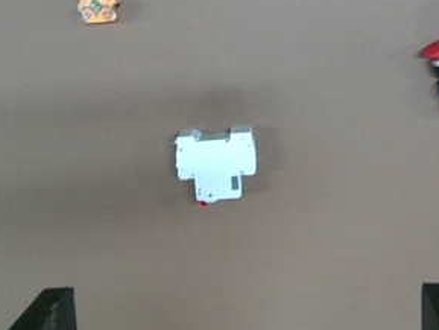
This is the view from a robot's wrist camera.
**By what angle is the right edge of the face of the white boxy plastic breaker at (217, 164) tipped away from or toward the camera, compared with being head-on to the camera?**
toward the camera by 4°

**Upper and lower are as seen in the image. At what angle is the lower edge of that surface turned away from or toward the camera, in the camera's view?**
away from the camera by 17°

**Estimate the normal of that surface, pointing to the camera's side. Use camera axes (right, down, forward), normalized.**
[-0.06, 0.29, -0.96]

